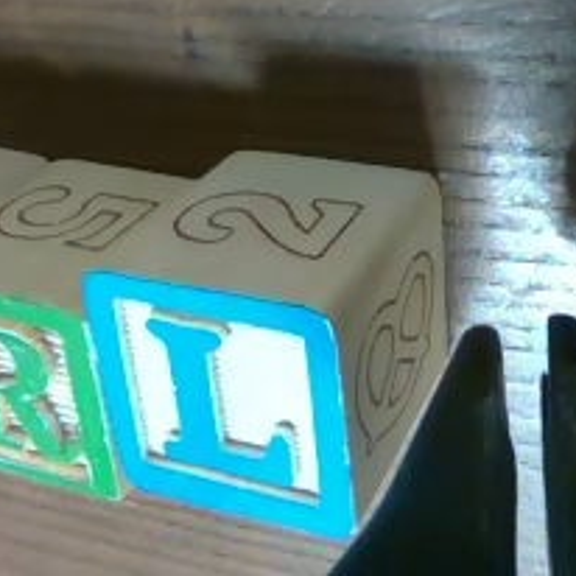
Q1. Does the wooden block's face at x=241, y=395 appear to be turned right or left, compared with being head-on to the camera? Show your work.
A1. Normal (right, down, forward): x=-0.43, y=0.50, z=-0.75
Result: Left

